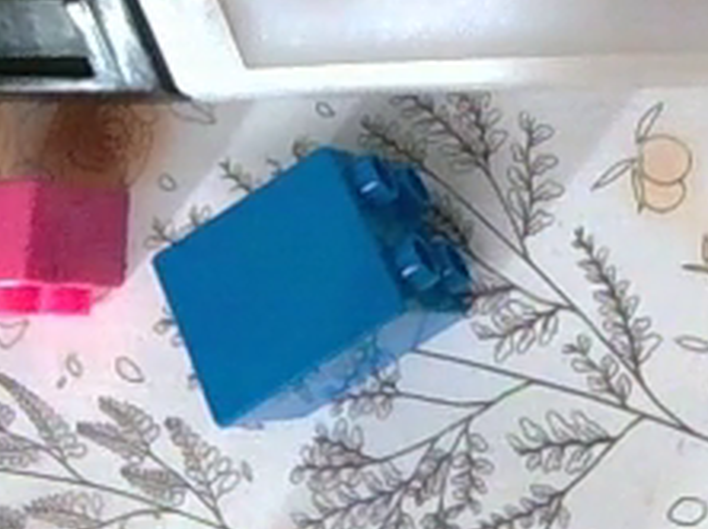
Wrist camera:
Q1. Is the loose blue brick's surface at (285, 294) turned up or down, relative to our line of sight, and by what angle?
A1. 1 degree up

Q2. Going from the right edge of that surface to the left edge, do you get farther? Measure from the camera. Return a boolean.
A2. true

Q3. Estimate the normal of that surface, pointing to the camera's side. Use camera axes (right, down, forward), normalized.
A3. x=-0.40, y=-0.04, z=-0.92

